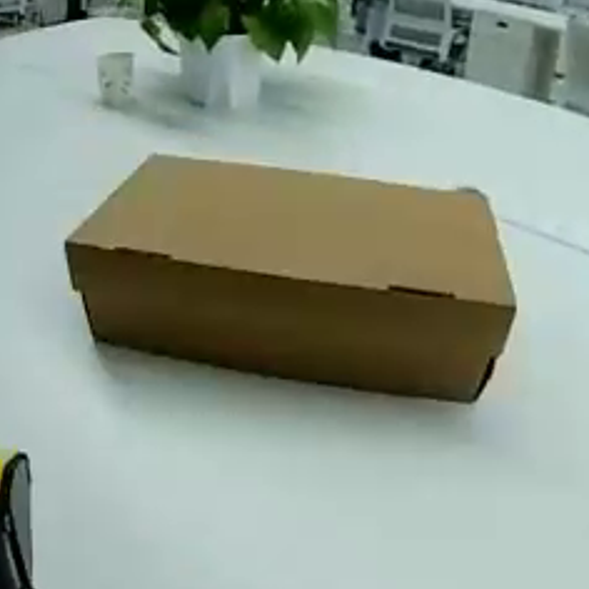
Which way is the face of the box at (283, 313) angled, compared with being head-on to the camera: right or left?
left
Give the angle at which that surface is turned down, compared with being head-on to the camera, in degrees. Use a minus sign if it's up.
41
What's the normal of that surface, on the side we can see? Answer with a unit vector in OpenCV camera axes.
(-0.19, 0.61, -0.77)
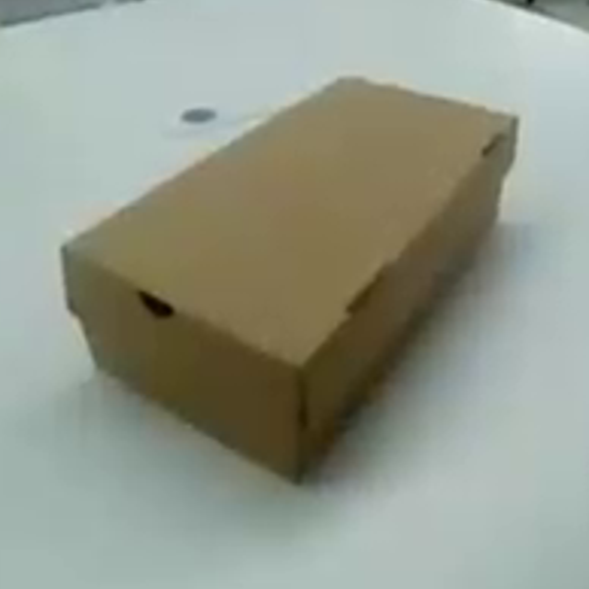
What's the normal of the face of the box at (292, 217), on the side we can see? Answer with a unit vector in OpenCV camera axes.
(-0.02, -0.77, -0.64)
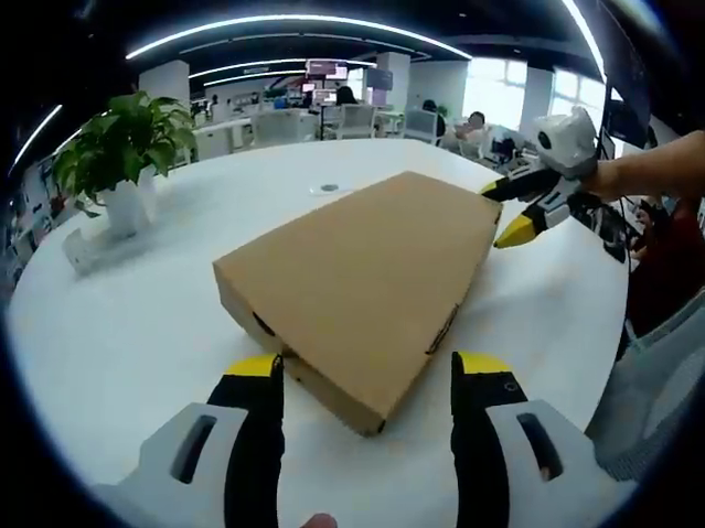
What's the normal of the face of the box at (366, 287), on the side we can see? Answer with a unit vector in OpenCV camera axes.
(0.04, -0.75, -0.66)
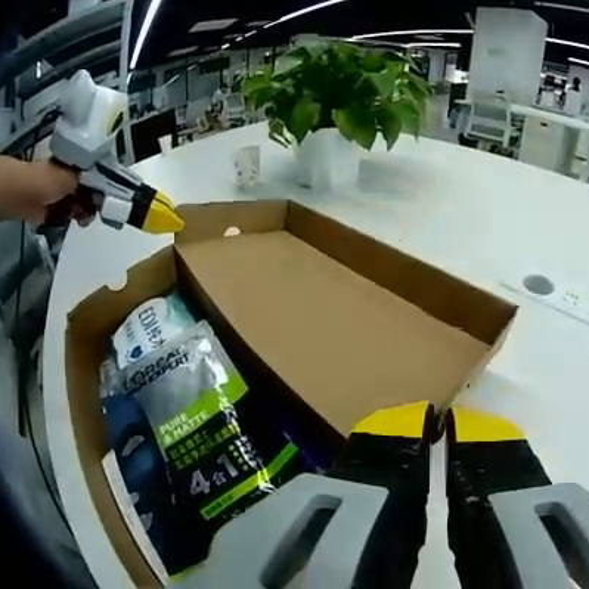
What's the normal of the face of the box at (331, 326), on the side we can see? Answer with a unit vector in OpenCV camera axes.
(0.02, -0.86, -0.51)
